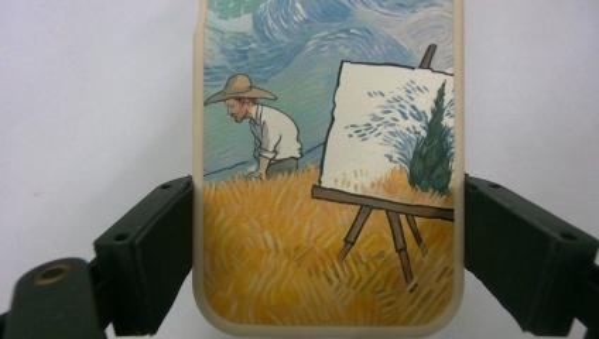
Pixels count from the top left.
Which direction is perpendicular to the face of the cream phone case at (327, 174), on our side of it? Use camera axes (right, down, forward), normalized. [0.01, -0.01, -1.00]
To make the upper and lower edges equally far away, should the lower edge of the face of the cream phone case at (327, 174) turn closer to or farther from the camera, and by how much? 0°
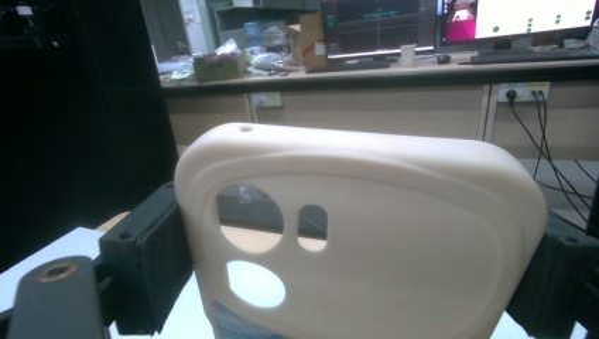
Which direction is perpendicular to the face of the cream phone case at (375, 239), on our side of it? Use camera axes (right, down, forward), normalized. [-0.21, 0.36, -0.91]
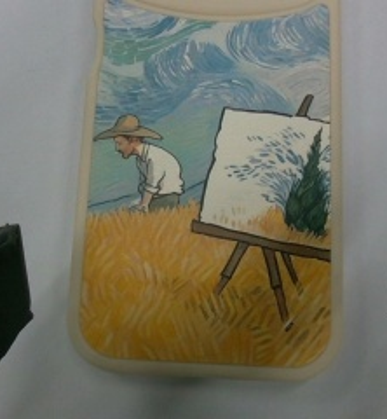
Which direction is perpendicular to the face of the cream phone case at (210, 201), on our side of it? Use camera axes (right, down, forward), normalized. [-0.01, -0.15, -0.99]
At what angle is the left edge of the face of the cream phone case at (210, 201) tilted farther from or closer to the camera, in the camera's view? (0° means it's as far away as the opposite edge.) closer to the camera by 2°
